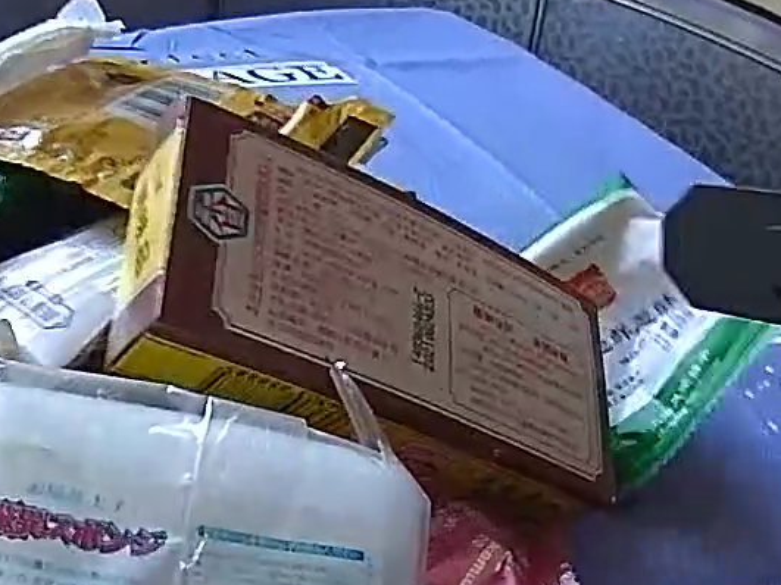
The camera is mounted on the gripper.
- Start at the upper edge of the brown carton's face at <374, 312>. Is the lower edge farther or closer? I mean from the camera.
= Closer
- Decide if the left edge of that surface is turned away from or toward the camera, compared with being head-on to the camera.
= Toward the camera
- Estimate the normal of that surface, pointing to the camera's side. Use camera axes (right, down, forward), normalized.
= [0.62, -0.42, -0.66]
